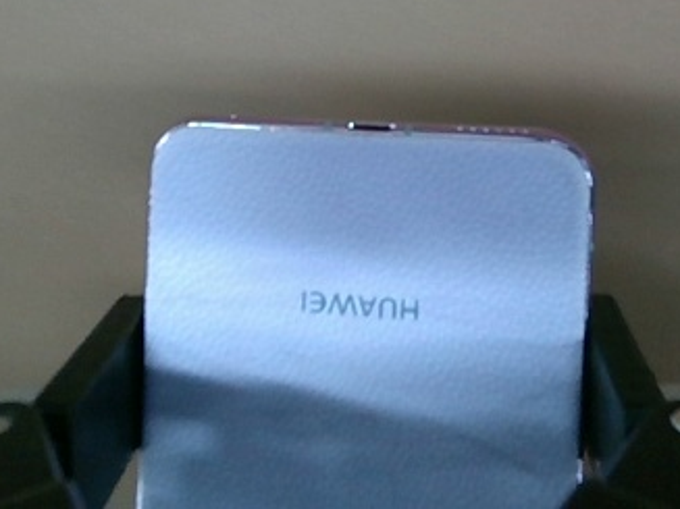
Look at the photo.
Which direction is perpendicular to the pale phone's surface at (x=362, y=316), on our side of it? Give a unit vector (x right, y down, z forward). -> (-0.15, 0.23, -0.96)
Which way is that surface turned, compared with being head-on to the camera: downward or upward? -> Down
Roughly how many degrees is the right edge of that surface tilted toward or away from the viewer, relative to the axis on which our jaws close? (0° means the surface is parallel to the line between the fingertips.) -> 3° toward
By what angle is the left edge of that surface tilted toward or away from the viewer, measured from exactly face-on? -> 7° away
